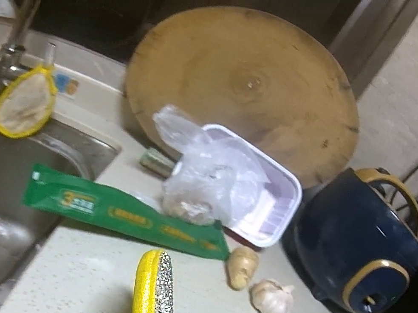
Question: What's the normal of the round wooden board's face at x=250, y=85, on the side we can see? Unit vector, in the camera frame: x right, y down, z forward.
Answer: [0.03, -0.01, -1.00]

